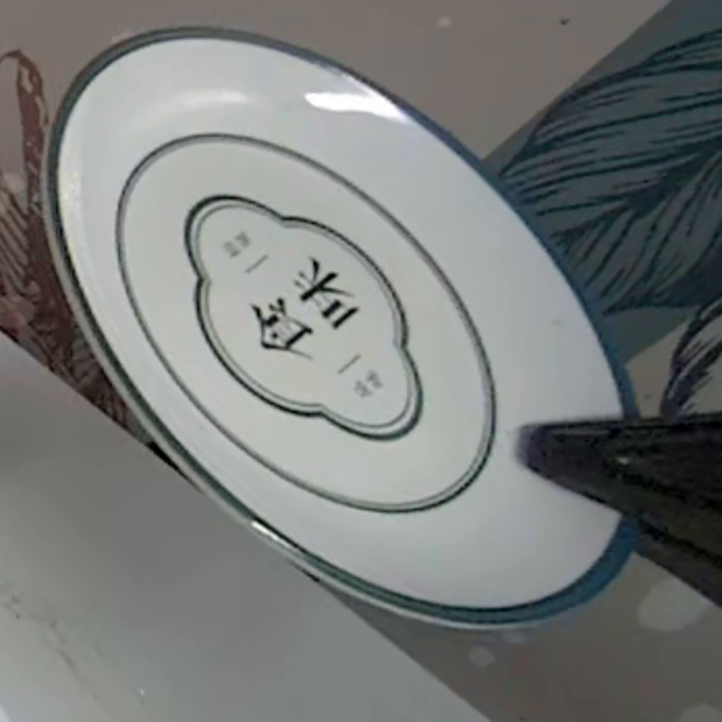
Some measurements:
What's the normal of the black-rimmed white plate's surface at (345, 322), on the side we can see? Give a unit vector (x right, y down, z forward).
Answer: (0.77, -0.40, -0.50)
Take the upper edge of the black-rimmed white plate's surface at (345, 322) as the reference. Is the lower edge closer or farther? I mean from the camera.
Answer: Closer
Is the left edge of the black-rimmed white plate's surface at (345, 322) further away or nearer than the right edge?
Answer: Nearer
